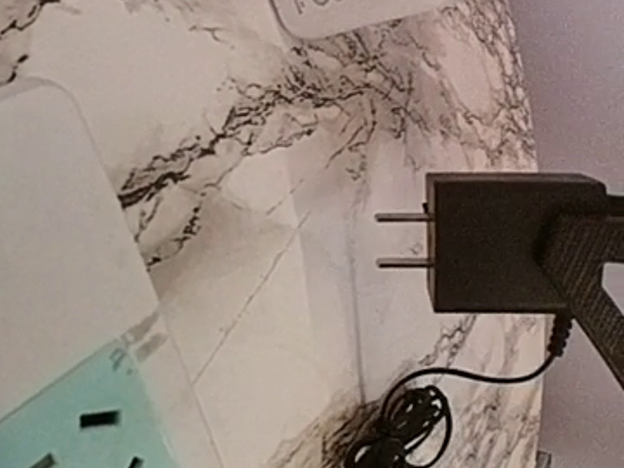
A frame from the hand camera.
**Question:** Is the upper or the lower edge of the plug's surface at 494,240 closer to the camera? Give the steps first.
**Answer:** Normal (right, down, forward): [-0.04, 0.20, -0.98]
Result: Upper.

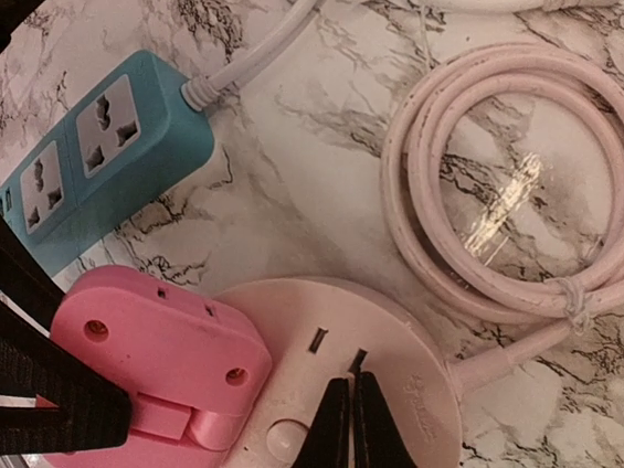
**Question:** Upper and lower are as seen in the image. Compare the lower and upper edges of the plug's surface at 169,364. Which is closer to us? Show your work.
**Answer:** Normal (right, down, forward): [0.40, 0.30, -0.87]
Result: Upper.

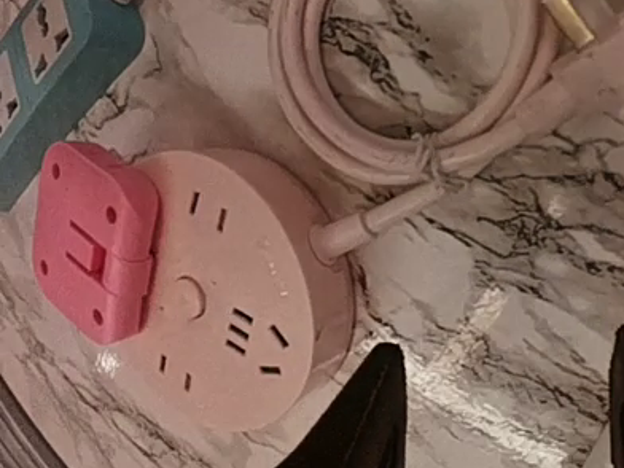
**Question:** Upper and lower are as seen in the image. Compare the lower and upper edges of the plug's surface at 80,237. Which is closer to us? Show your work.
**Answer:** Normal (right, down, forward): [-0.48, 0.16, -0.86]
Result: Upper.

